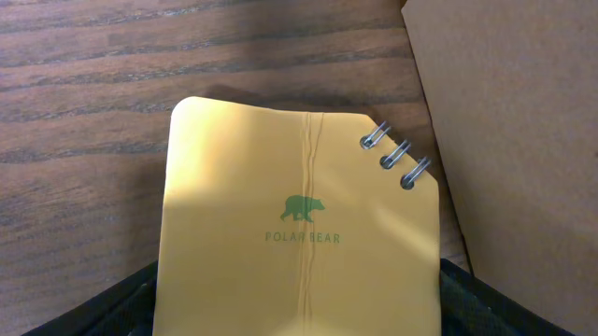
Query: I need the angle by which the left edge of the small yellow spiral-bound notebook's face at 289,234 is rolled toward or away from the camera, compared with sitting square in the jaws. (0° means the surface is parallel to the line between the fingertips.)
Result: toward by 4 degrees
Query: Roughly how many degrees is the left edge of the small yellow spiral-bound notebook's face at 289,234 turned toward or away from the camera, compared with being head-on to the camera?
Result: toward by 2 degrees
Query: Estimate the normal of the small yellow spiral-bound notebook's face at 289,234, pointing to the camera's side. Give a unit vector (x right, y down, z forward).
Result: (0.07, -0.19, -0.98)
